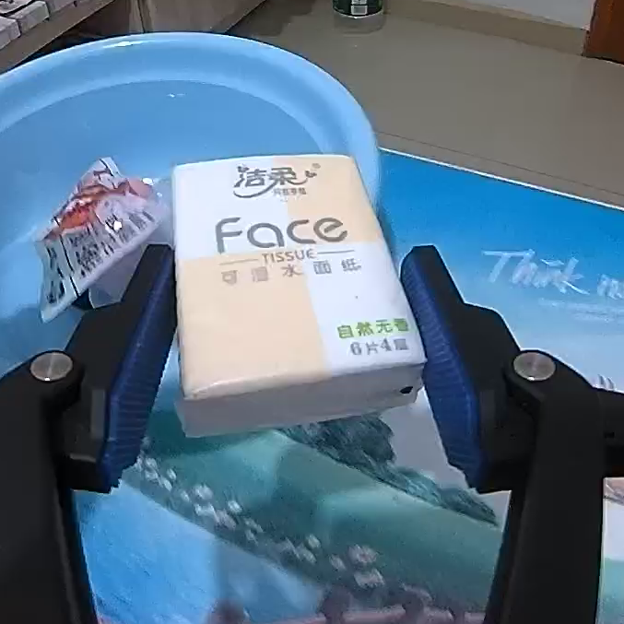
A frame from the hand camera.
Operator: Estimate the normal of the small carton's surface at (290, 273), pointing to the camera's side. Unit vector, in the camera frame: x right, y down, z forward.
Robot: (0.05, -0.53, -0.85)
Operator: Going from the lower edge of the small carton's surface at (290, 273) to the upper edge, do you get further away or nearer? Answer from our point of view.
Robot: Further away
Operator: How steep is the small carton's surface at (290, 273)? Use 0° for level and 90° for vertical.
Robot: 4°
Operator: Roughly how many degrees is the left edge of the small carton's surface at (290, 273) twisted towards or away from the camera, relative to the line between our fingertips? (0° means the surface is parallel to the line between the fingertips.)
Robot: Towards the camera by 1°
